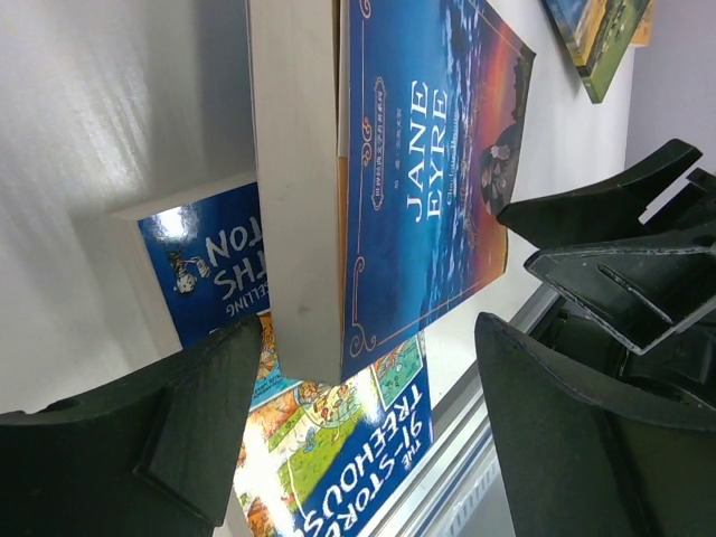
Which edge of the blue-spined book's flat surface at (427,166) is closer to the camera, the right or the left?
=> Left
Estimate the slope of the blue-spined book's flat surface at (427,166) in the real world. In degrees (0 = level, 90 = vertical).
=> 11 degrees
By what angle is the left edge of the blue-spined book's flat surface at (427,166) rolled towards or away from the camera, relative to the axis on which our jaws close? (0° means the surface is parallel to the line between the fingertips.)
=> 60 degrees towards
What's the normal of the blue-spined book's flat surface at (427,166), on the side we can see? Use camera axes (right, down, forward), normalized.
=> x=0.85, y=0.13, z=-0.52
